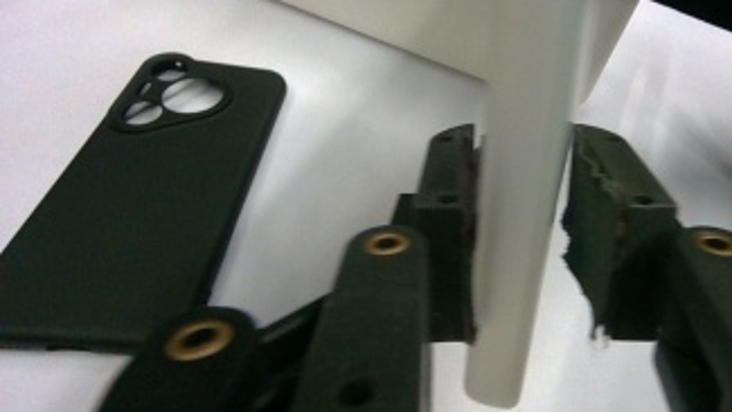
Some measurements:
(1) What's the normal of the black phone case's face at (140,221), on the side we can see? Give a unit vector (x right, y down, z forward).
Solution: [0.03, -0.59, -0.81]
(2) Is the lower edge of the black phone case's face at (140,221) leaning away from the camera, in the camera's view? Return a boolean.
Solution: false
